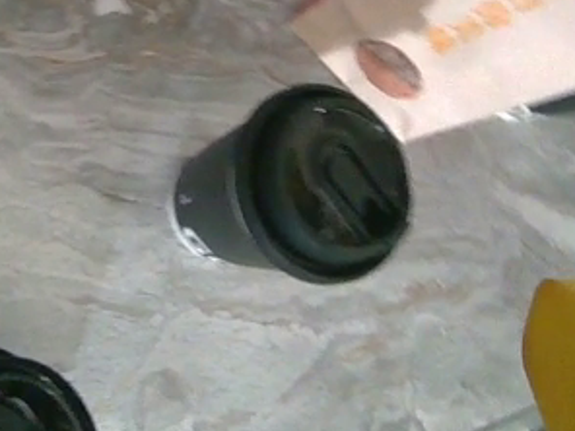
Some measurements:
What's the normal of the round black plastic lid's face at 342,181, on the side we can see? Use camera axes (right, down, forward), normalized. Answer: x=0.51, y=-0.15, z=-0.85
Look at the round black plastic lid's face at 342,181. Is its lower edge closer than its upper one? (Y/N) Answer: Y
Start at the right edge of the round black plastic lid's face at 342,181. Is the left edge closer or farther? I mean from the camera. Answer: closer
